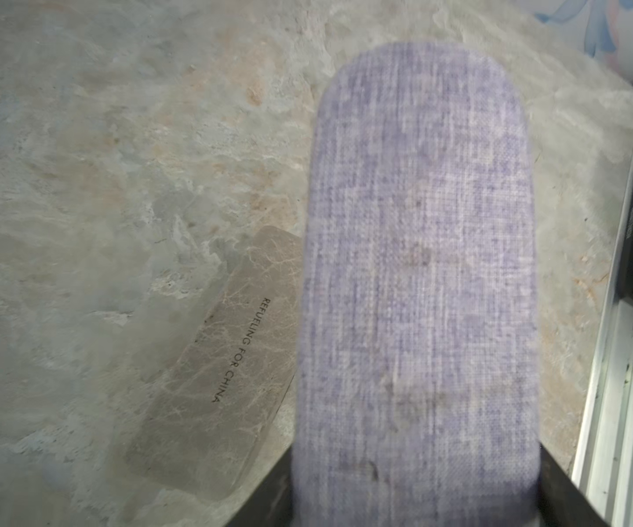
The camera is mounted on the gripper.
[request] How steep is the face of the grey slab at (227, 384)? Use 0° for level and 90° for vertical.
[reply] 1 deg.
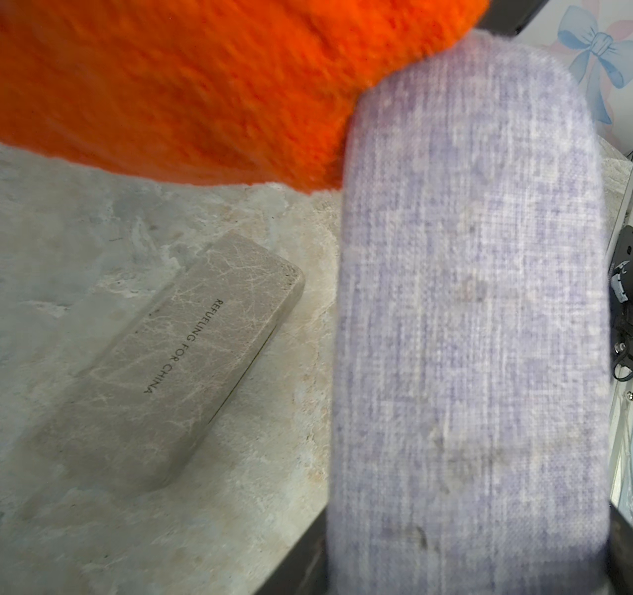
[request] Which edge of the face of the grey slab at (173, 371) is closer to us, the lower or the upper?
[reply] Lower.
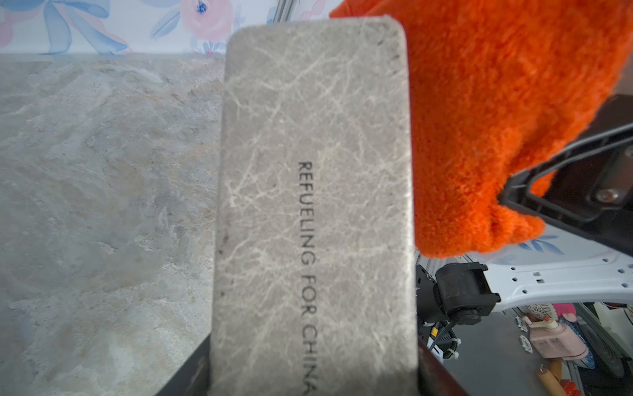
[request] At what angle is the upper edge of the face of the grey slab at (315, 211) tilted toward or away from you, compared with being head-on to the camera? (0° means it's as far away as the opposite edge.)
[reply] Away by 2 deg.
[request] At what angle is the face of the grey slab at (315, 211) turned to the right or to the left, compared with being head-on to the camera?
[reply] Left by 2 deg.
